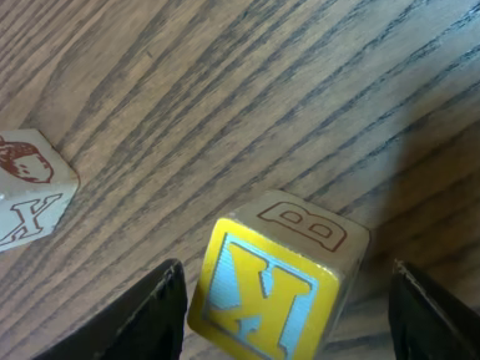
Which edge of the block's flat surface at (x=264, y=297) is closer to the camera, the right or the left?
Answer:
the right edge
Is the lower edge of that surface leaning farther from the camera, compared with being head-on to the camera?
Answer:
yes
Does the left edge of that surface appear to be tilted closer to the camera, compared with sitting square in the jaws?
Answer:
no
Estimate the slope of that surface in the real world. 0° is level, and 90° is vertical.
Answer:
5 degrees
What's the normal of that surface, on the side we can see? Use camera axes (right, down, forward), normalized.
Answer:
(-0.41, 0.14, -0.90)
